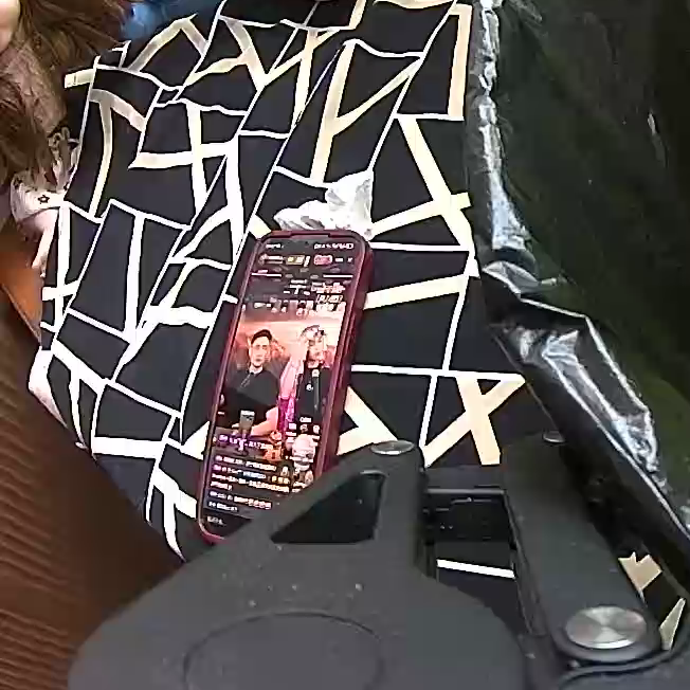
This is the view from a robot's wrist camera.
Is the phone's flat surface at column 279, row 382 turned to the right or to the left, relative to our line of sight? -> To the left
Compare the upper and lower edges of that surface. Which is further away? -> The upper edge
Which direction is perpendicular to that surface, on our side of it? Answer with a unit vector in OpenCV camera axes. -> x=-0.50, y=-0.41, z=-0.76
